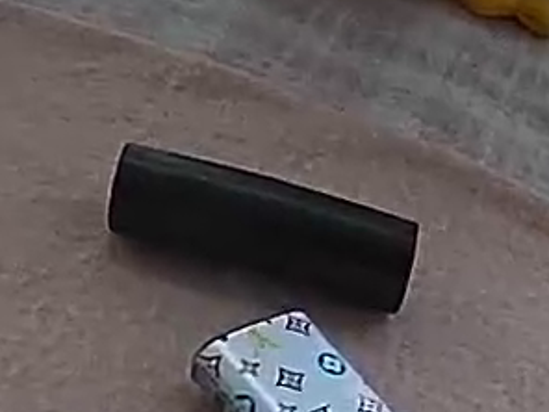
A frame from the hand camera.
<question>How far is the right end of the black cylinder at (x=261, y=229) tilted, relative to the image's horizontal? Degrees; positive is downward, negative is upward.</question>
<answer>19</answer>
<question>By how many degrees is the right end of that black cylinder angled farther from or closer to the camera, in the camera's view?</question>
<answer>2° closer</answer>
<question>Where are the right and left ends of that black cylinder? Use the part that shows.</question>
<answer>(x=409, y=284) and (x=110, y=181)</answer>
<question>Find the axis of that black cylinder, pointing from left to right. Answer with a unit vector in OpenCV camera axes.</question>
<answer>(0.95, 0.30, -0.02)</answer>
